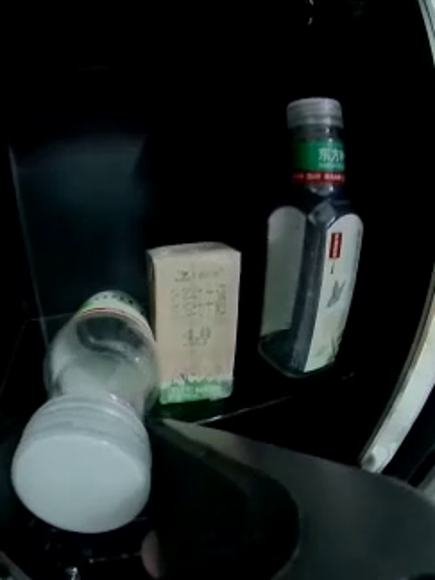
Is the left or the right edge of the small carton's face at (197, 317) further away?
Right.

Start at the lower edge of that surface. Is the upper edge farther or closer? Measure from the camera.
Closer.

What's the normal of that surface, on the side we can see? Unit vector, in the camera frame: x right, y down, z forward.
x=0.33, y=0.34, z=-0.88

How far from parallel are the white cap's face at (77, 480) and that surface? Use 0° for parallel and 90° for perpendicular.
12°.

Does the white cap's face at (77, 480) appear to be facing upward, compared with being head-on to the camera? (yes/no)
No.

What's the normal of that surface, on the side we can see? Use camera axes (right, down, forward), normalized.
x=0.37, y=0.13, z=-0.92

